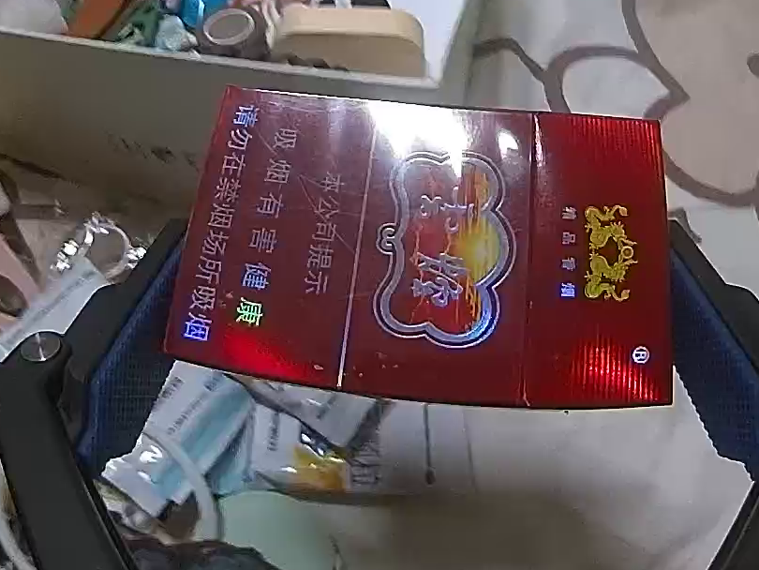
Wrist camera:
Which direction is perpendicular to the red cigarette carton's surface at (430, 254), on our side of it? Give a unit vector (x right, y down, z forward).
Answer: x=-0.08, y=-0.20, z=-0.98
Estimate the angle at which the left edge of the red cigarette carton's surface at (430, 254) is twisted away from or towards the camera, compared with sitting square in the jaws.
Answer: 1 degree away.
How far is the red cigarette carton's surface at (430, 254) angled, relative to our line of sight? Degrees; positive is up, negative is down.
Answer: 14
